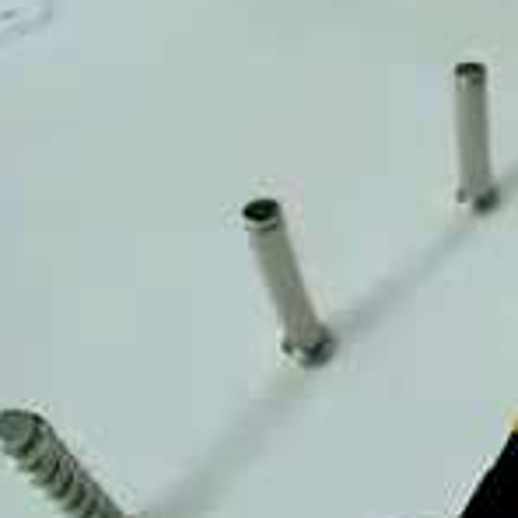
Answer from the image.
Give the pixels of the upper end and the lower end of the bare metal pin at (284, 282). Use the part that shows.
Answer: (257, 199) and (314, 364)
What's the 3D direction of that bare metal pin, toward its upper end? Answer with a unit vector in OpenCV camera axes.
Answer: x=-0.24, y=-0.70, z=-0.67
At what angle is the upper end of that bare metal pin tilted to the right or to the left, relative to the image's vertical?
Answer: 19° left.
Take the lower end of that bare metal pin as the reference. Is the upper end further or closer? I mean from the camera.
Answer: Closer.
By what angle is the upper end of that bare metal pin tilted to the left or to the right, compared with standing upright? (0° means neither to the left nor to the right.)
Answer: 0°.
